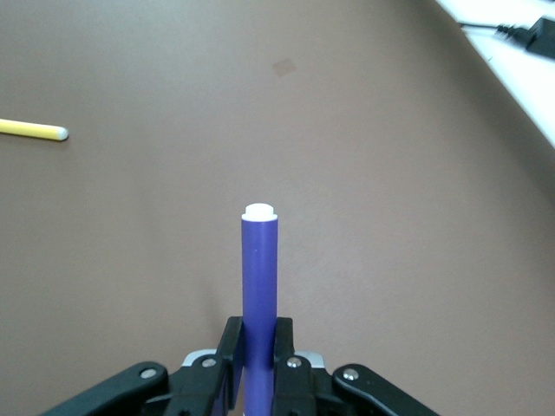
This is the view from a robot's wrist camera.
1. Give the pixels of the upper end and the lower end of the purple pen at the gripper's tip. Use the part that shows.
(259, 204) and (259, 415)
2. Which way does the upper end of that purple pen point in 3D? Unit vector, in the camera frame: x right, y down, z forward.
(0.01, -0.99, -0.12)
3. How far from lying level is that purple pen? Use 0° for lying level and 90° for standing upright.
27 deg.
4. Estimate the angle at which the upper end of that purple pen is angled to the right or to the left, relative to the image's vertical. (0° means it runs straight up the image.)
0 deg.
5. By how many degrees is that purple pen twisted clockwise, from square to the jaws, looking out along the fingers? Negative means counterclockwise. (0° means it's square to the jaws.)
2
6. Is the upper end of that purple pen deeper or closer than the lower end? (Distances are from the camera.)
Closer.
